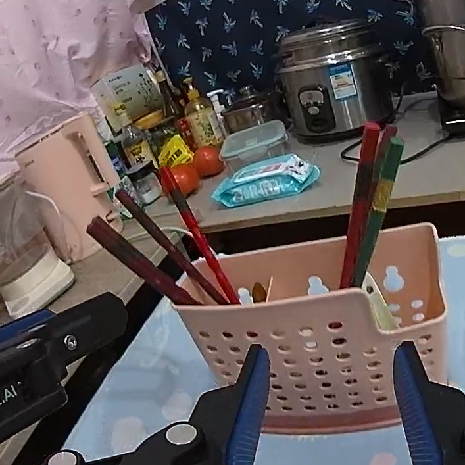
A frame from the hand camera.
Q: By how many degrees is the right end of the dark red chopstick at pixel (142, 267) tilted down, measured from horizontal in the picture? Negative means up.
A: 40
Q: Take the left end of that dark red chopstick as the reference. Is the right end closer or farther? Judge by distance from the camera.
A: Farther.
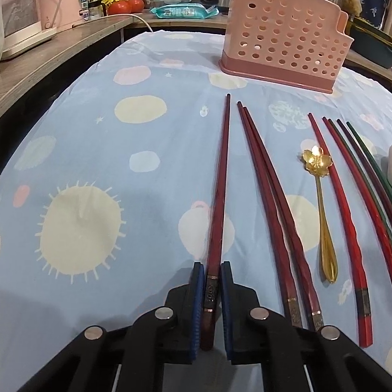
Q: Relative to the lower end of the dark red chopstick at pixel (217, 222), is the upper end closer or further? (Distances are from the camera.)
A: Further.
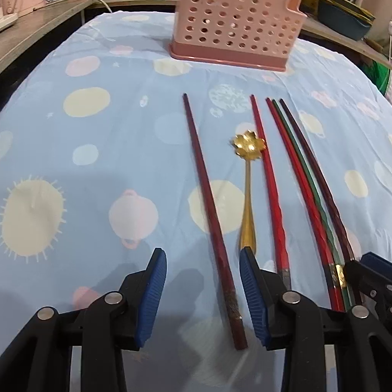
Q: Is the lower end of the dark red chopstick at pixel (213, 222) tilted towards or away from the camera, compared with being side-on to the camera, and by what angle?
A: 31 degrees towards.
